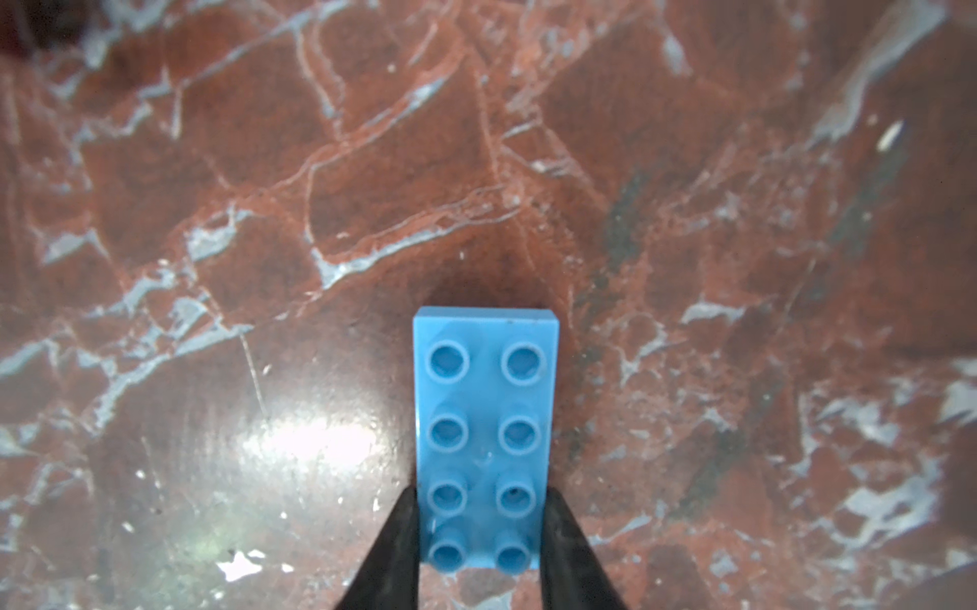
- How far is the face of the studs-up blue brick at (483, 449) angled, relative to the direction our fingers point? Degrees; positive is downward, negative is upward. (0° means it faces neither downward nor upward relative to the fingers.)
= -15
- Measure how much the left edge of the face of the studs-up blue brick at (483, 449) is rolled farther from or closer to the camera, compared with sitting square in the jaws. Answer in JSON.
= {"direction": "farther", "degrees": 4}
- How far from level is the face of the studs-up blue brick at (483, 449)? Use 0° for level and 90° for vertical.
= 3 degrees
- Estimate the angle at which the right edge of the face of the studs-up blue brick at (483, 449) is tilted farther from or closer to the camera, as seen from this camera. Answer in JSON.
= {"direction": "closer", "degrees": 2}
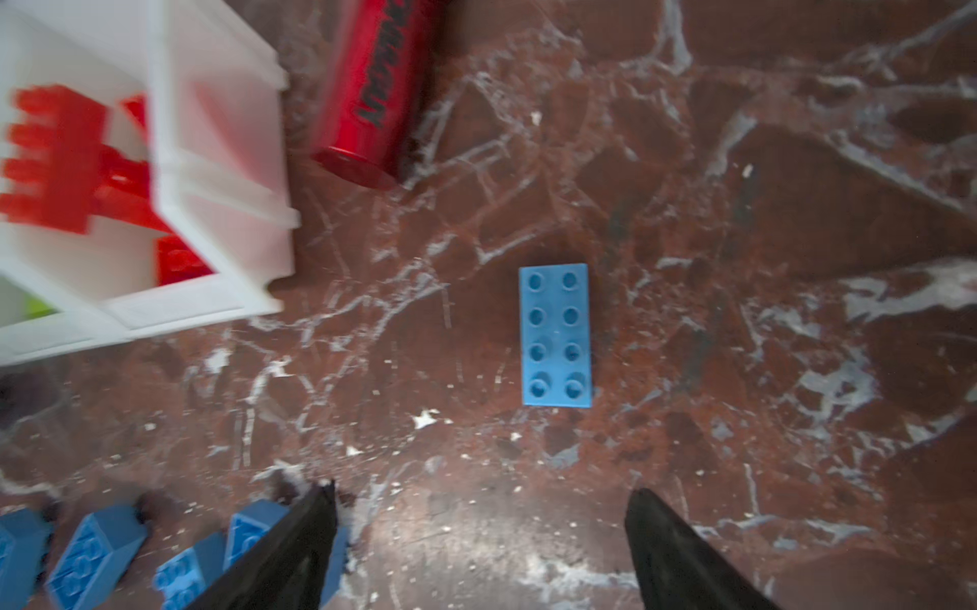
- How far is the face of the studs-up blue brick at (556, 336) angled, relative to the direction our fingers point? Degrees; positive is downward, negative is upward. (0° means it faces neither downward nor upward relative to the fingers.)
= -30
